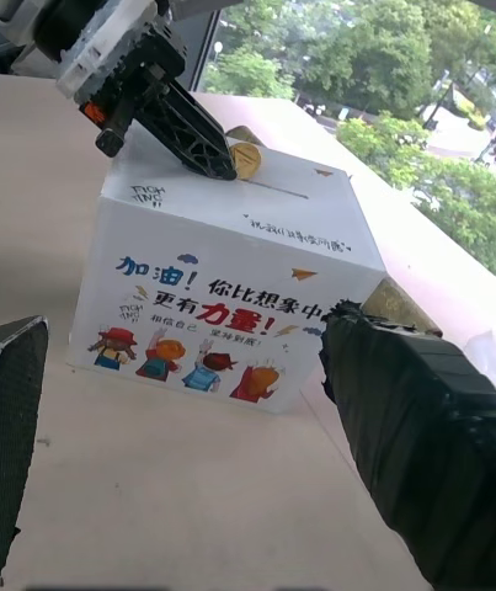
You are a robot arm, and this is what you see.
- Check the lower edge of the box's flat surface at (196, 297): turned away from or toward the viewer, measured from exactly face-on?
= away
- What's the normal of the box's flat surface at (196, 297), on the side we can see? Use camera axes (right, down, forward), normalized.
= (0.08, 0.61, -0.79)
